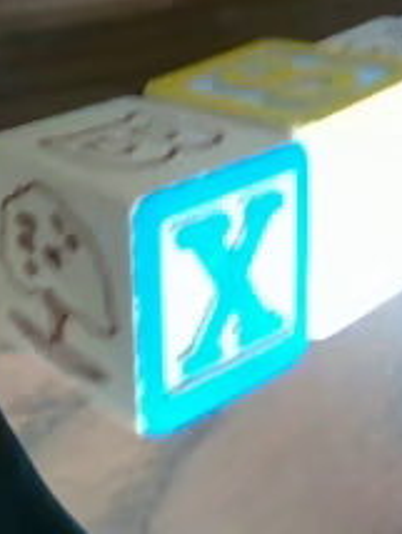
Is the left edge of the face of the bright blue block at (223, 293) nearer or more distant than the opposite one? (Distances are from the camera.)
nearer
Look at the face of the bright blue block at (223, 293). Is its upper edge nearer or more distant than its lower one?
nearer
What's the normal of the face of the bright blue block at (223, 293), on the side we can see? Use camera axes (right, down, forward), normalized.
[0.71, 0.30, -0.63]
